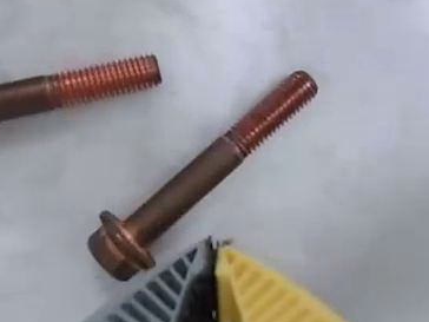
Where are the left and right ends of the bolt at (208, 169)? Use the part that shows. (101, 266) and (310, 76)
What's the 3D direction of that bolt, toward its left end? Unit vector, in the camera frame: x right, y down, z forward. (-0.74, 0.67, -0.08)
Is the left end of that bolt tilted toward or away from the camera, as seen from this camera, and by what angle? 3° toward.
